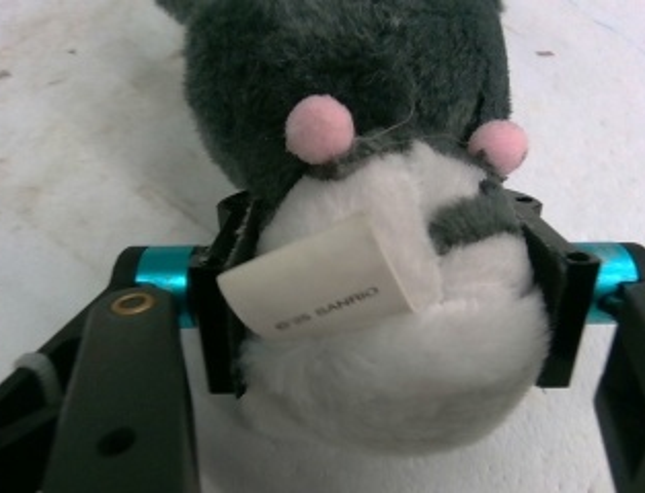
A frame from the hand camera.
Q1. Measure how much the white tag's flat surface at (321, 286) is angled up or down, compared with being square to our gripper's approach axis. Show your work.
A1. Normal (right, down, forward): [-0.14, 0.41, -0.90]
Fingers: [0.03, -0.31, 0.95]
Result: down by 6°

